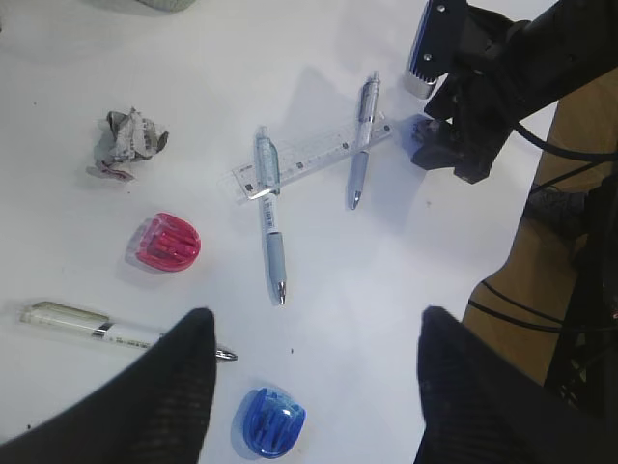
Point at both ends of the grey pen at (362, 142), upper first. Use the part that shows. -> (373, 71) and (352, 209)
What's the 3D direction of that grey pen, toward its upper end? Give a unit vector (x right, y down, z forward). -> x=0.17, y=-0.93, z=0.33
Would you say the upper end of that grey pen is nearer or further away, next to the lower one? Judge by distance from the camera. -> further away
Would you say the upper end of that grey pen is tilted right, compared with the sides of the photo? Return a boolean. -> true
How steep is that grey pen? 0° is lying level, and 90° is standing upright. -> 1 degree
